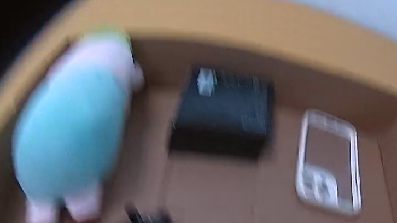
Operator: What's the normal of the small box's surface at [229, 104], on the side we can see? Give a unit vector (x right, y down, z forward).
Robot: x=0.16, y=-0.74, z=-0.65
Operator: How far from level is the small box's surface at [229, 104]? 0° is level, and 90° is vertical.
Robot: 2°
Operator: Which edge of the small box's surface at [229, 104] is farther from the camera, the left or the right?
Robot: the right edge
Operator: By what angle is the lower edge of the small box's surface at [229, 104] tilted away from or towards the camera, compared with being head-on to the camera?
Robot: towards the camera by 50°
